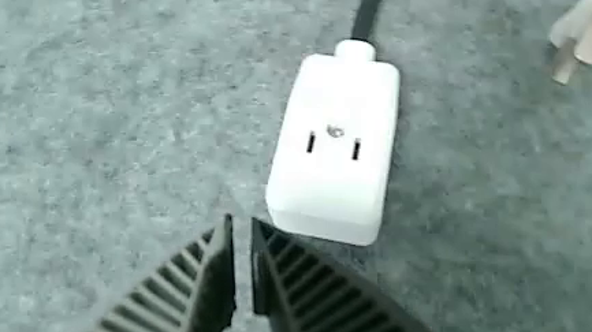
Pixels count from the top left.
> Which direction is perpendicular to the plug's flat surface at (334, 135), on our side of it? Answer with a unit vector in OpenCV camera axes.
(-0.07, -0.41, -0.91)
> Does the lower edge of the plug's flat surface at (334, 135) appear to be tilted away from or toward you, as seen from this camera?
toward me
